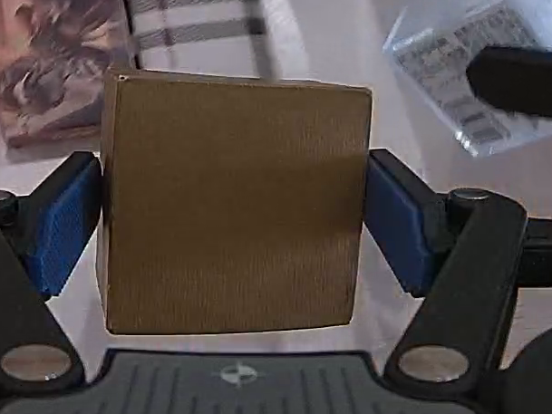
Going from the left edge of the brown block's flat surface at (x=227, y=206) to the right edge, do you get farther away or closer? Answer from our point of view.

Farther away.

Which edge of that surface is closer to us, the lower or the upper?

The upper edge.

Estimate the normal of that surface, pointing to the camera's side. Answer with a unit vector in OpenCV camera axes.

x=0.21, y=0.26, z=-0.94

